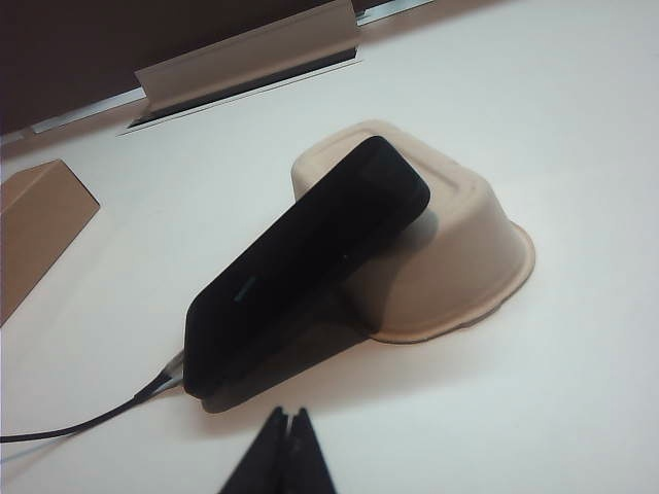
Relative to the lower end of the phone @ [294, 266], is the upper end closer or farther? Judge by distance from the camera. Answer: closer
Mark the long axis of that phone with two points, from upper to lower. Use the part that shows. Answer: [402, 156] and [179, 384]
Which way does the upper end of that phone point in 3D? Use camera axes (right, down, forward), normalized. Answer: [0.69, -0.70, -0.16]
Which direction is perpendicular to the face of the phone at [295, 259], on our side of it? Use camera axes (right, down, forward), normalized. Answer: [-0.64, -0.52, -0.57]
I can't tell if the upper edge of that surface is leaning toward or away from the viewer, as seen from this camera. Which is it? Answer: away
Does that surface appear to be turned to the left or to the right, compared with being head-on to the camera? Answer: left
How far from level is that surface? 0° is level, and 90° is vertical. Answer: 21 degrees
